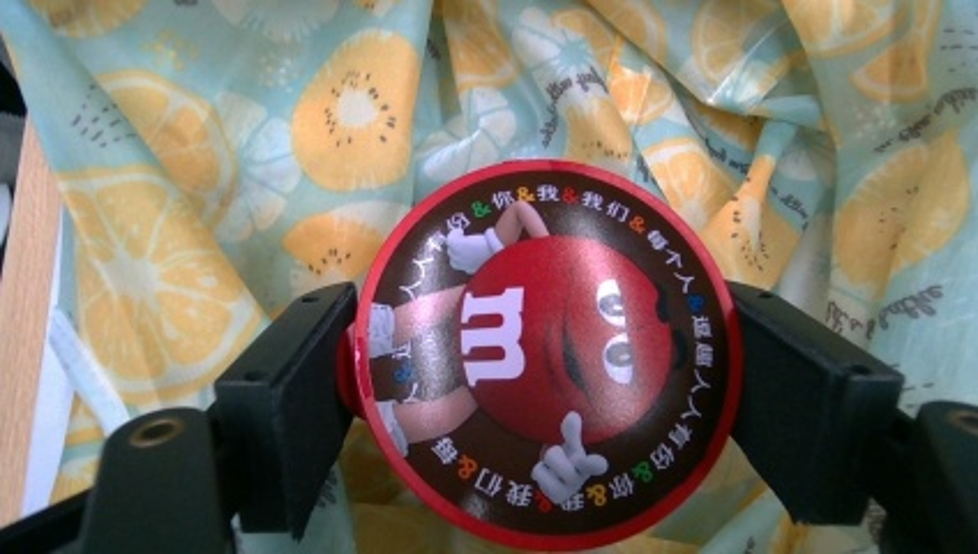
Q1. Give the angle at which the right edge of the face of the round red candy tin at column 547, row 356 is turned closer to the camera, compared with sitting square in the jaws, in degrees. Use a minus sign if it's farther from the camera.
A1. -2

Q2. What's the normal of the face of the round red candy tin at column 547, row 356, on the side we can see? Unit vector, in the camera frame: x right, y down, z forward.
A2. [0.04, -0.18, -0.98]

